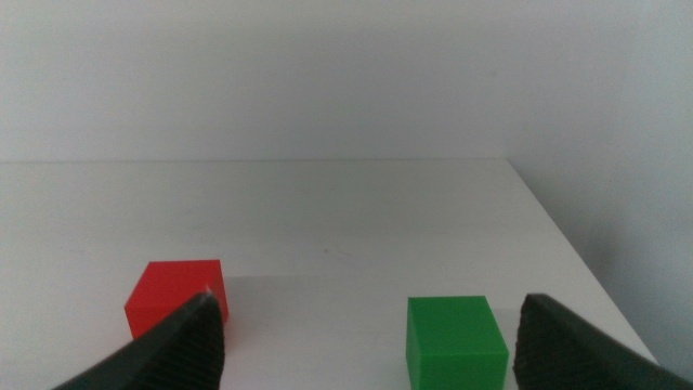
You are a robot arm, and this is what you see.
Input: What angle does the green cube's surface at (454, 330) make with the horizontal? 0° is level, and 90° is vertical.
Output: 2 degrees
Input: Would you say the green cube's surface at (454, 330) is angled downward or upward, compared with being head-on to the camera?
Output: Up
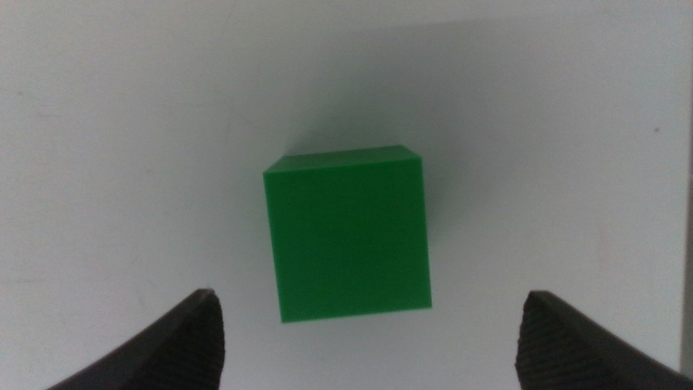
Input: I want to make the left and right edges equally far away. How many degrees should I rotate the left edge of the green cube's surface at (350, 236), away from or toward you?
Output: Turn it 2 degrees away from me
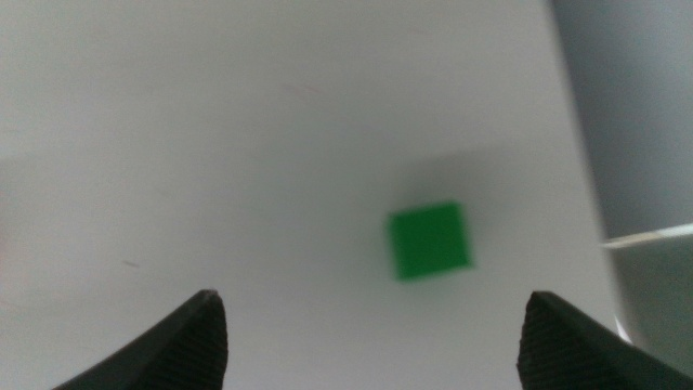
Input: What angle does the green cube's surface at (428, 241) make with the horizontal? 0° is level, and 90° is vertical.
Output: 1 degree
